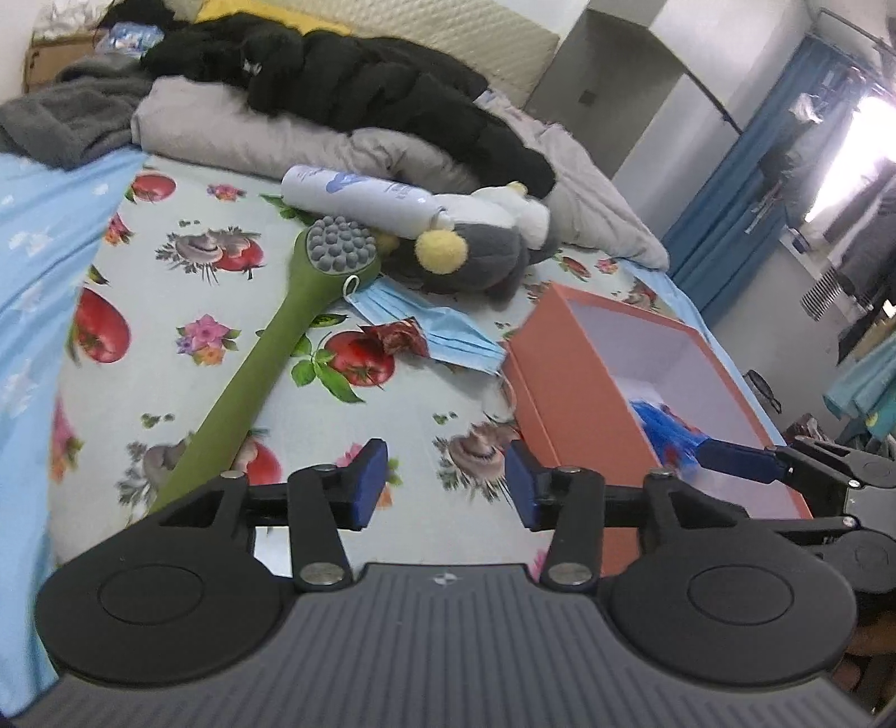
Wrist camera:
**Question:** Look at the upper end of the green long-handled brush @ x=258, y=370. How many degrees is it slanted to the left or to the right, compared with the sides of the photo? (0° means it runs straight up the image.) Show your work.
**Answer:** Ends: upper x=357, y=222; lower x=176, y=525
Result: 31 degrees right

